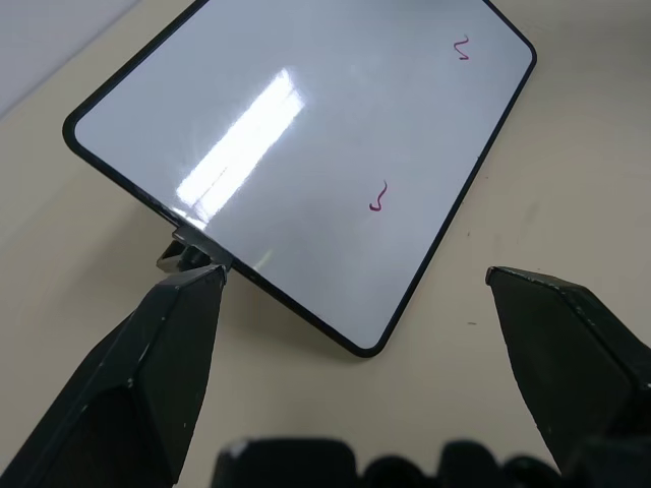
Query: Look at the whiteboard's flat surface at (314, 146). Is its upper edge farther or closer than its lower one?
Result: Farther.
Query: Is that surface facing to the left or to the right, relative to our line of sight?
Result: Right.
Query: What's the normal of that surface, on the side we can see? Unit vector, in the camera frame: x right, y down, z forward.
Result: [0.37, -0.16, -0.92]
